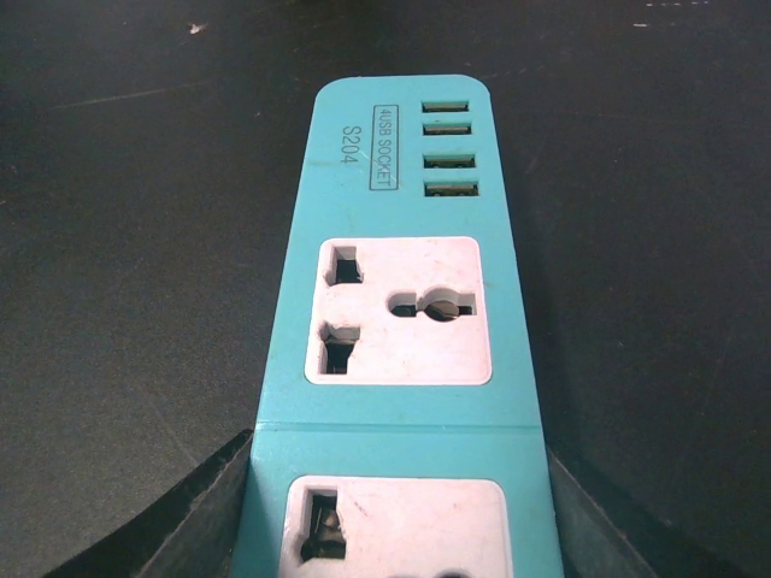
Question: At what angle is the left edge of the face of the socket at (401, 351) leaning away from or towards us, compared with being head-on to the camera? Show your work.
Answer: Normal (right, down, forward): x=-0.05, y=-0.57, z=-0.82
Result: 1° away from us

